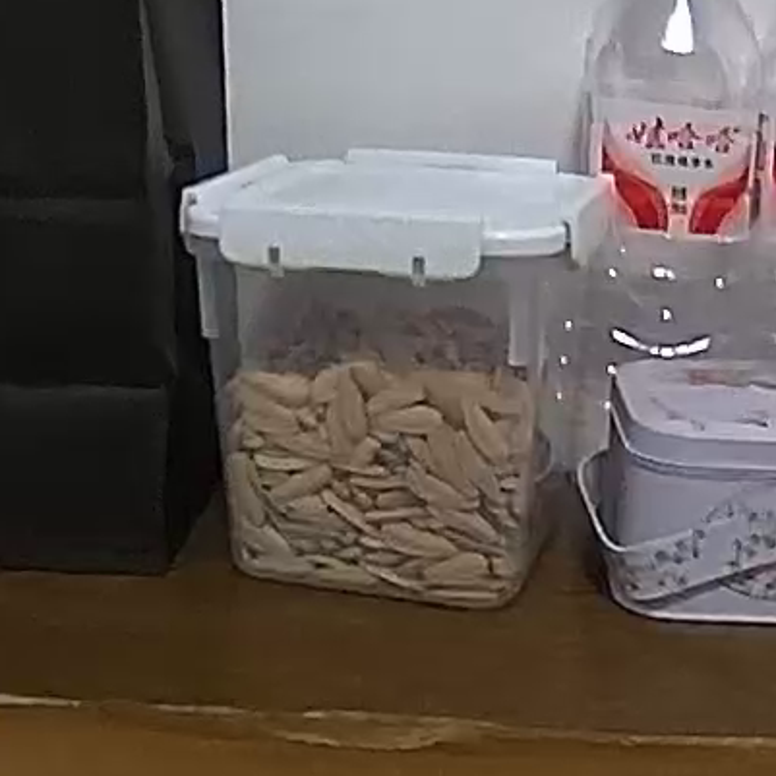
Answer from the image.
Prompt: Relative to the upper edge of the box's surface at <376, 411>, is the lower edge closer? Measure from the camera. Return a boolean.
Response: false

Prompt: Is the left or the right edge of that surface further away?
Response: left

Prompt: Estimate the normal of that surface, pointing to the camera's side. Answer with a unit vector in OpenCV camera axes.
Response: (-0.24, 0.33, -0.91)

